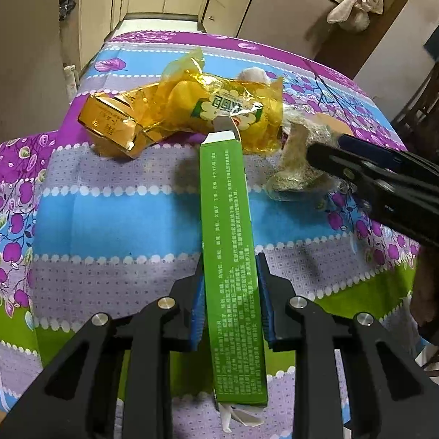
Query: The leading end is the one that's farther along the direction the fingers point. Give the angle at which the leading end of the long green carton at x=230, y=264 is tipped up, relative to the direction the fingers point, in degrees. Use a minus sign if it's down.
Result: 53
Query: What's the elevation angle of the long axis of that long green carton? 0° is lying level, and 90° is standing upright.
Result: 5 deg
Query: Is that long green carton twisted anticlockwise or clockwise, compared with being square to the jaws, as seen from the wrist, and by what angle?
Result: 6 deg anticlockwise
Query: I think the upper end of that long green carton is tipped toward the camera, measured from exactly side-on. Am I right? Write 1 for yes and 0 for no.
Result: 0
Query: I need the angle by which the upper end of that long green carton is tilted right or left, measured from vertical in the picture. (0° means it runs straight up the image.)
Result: 5 deg left
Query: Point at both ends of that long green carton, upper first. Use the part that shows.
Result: x=219, y=116 and x=244, y=408
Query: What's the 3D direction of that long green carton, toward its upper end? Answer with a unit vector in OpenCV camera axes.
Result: [-0.06, -0.94, 0.32]
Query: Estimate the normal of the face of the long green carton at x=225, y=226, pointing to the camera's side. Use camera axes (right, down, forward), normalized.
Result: [-0.15, -0.33, -0.93]
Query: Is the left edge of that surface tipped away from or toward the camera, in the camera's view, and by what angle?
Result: 7 deg away
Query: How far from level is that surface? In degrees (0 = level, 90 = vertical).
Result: 23 deg
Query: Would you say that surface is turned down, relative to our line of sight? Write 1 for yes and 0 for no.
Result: 0
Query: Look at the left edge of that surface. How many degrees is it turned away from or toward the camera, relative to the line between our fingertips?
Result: 6 deg away
